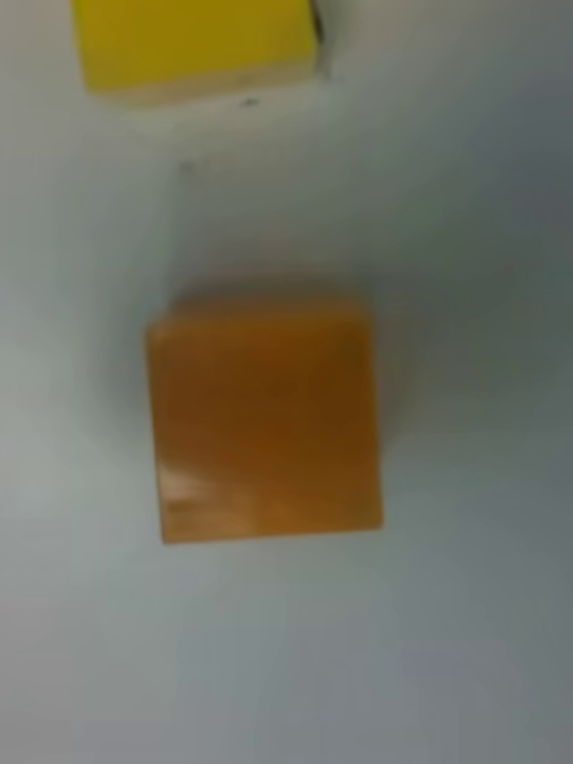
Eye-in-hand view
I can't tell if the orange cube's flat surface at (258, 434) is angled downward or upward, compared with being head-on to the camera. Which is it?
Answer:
Down.
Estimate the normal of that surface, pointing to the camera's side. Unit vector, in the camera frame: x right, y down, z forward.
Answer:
[0.02, 0.14, -0.99]
